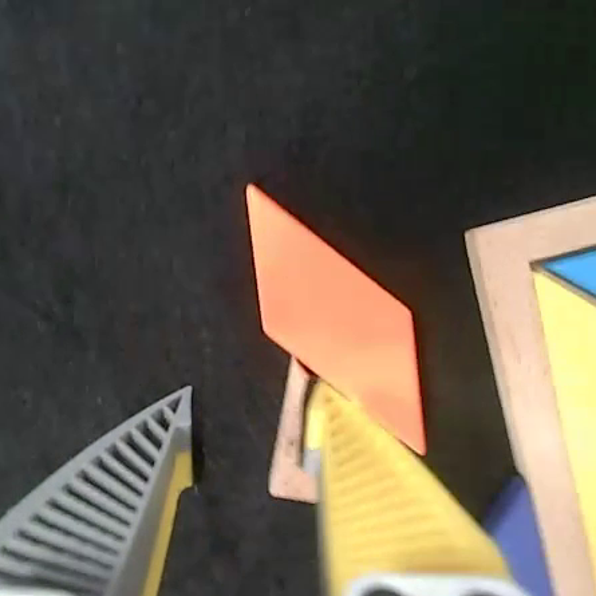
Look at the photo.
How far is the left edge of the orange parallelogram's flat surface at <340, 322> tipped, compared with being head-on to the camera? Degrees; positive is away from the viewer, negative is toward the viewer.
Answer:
-6
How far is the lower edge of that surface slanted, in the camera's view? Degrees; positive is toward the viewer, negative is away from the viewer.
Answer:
-8
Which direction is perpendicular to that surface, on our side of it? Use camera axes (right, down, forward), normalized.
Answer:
(0.04, 0.10, -0.99)
